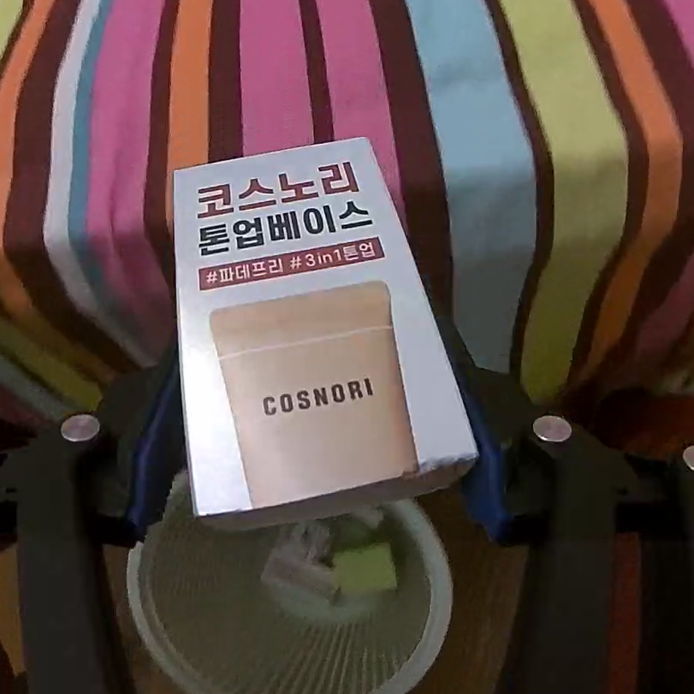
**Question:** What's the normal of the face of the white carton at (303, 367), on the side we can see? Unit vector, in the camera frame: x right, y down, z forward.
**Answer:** x=-0.04, y=-0.32, z=-0.95

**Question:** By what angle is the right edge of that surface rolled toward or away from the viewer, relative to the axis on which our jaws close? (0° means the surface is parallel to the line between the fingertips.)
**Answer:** Toward by 5 deg.

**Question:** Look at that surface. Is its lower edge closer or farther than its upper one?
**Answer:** Closer.

